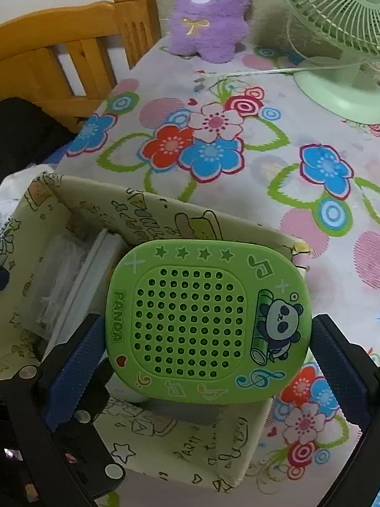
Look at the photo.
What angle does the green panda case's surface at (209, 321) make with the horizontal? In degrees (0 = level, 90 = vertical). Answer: 9 degrees
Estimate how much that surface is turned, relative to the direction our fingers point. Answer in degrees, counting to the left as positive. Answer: 1
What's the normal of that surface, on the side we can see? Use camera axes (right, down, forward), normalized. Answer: (-0.08, -0.17, -0.98)
